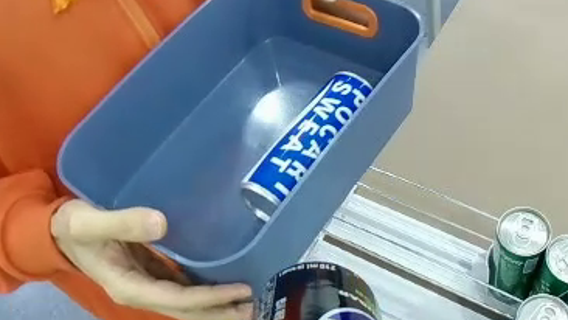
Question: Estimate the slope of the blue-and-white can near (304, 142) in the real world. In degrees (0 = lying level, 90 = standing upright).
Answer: 2 deg

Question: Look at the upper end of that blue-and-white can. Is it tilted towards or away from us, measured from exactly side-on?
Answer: Away from us

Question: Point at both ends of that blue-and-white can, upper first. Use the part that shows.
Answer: (361, 76) and (248, 209)

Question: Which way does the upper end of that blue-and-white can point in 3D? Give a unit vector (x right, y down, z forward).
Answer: x=0.59, y=-0.70, z=0.41

